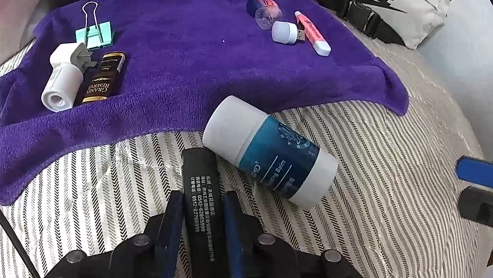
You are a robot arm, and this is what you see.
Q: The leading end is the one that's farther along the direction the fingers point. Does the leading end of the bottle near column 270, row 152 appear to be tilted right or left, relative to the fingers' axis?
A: left
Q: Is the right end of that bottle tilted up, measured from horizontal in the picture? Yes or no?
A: no
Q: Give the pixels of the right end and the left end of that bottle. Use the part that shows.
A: column 326, row 192 and column 212, row 113
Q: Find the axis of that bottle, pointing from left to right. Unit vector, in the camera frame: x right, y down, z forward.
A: x=0.82, y=0.55, z=-0.13
